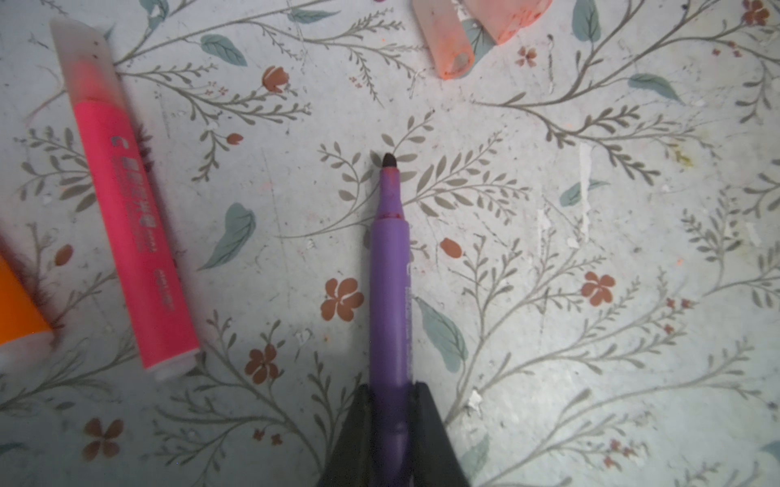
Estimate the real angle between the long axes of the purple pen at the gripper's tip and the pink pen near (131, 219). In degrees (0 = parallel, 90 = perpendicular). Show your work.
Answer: Ends: upper (389, 153); lower (391, 486)
Axis, lower to upper (right, down, forward): [0.00, -0.97, 0.25]
Other ends: upper (75, 21); lower (175, 377)
Other axis, lower to upper: [-0.41, -0.90, 0.15]
Result: 24 degrees
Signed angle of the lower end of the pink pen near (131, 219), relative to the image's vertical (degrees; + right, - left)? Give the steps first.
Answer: Ends: lower (175, 377); upper (75, 21)
Result: 16
